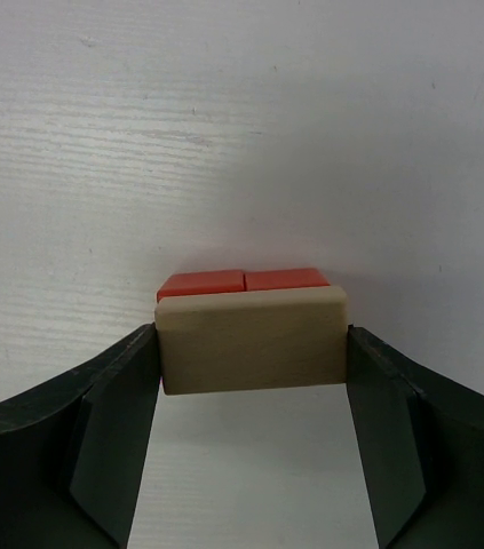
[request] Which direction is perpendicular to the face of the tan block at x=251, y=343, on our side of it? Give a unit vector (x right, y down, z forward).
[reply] [0.02, 0.25, -0.97]
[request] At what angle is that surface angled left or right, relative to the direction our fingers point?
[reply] 4° right
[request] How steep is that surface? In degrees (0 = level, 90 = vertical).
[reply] 3°
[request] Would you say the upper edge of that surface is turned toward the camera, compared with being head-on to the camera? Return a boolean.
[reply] True
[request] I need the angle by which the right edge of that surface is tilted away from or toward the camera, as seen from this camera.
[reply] 3° away
